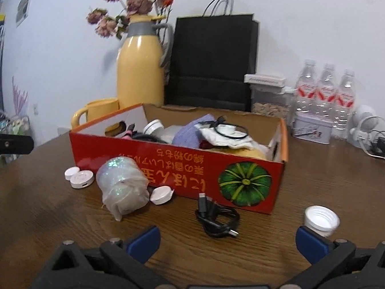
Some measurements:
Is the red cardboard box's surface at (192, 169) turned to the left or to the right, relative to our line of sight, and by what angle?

Left by 24°

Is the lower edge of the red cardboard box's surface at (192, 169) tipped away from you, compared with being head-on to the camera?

Yes

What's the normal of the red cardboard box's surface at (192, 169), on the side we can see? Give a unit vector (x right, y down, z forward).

[-0.36, 0.37, -0.86]

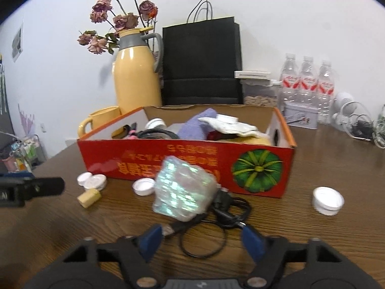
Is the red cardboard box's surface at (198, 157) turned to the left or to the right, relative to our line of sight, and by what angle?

Left by 18°

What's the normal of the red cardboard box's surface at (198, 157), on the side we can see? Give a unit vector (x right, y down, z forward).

[-0.30, 0.42, -0.86]

